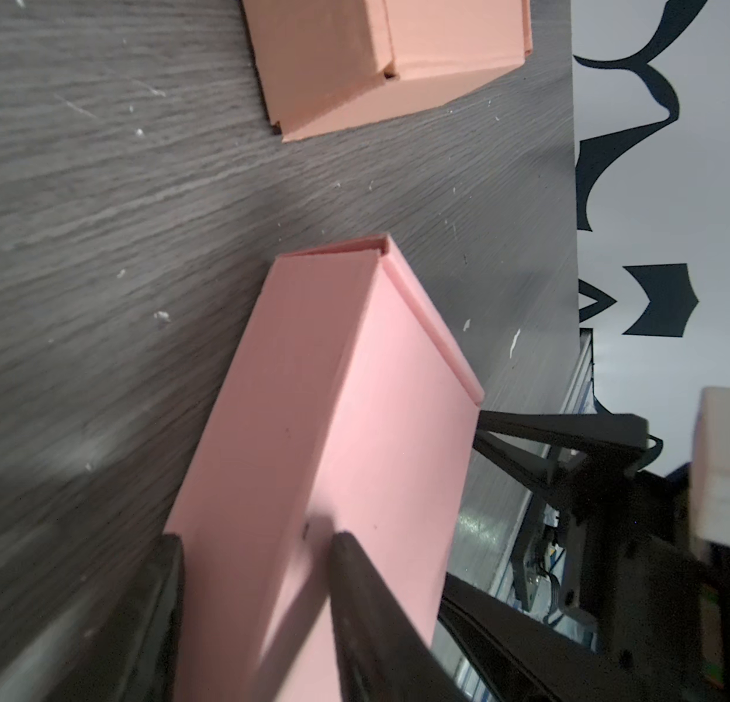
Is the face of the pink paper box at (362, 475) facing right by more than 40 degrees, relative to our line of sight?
yes

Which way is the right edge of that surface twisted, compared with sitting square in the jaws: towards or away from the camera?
away from the camera

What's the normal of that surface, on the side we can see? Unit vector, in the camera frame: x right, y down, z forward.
[0.87, 0.06, -0.50]

